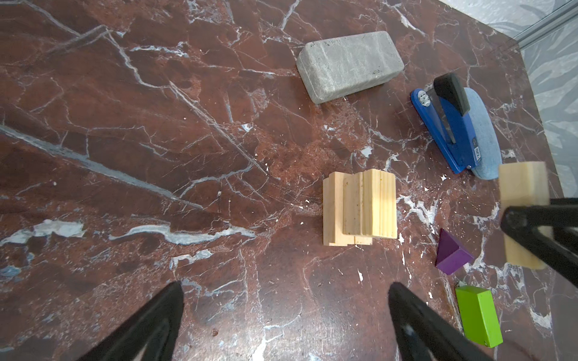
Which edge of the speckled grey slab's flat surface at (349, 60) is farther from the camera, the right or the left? The right edge.
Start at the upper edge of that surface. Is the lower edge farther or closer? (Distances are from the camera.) Closer.
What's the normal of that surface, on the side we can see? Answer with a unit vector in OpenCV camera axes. x=0.35, y=-0.19, z=-0.92
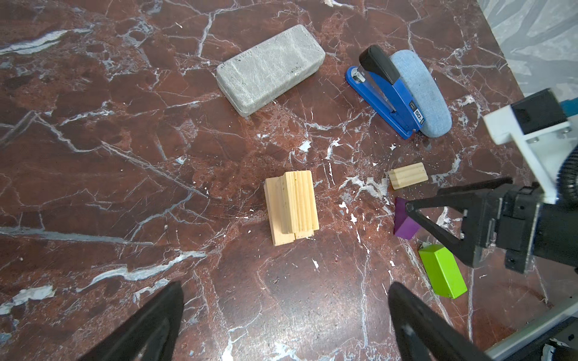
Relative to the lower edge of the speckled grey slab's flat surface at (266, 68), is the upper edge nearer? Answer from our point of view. No.
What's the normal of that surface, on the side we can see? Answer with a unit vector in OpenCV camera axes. x=0.24, y=-0.22, z=-0.94
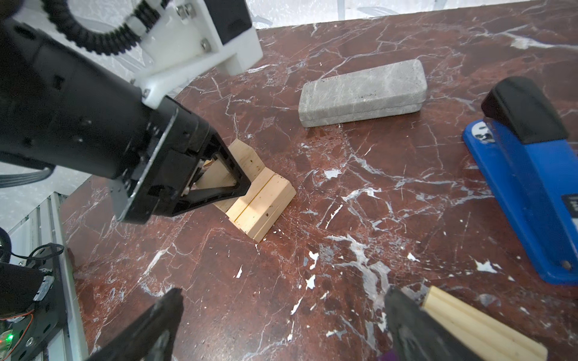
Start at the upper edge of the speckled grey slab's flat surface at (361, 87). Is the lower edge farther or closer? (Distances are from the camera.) Closer.
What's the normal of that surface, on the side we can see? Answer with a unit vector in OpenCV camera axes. x=-0.32, y=-0.54, z=-0.78
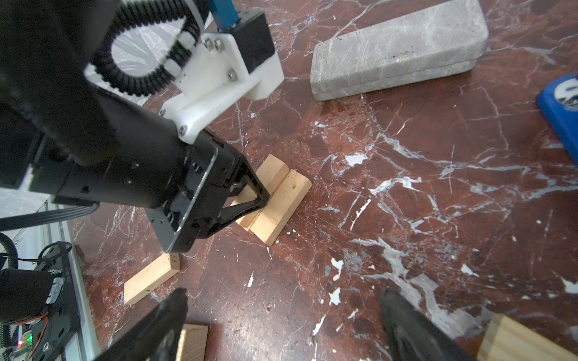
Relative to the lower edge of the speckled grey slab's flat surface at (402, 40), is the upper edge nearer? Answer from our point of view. No.
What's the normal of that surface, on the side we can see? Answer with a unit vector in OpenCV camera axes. x=-0.38, y=-0.42, z=-0.82
